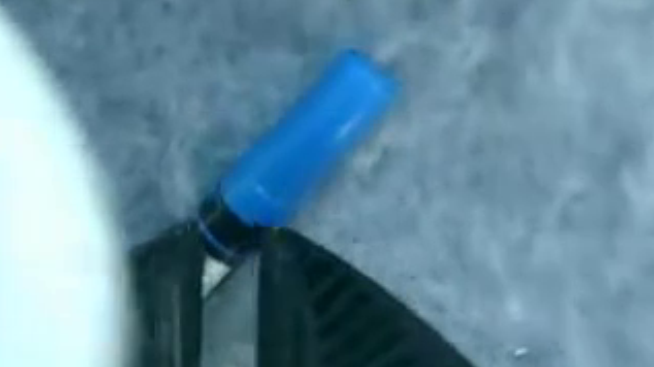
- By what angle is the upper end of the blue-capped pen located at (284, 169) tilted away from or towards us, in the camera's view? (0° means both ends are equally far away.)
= Towards by 20°
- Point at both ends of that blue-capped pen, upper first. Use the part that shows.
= (379, 64) and (186, 276)
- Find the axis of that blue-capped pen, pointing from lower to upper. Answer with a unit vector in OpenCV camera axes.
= (0.65, -0.69, -0.32)
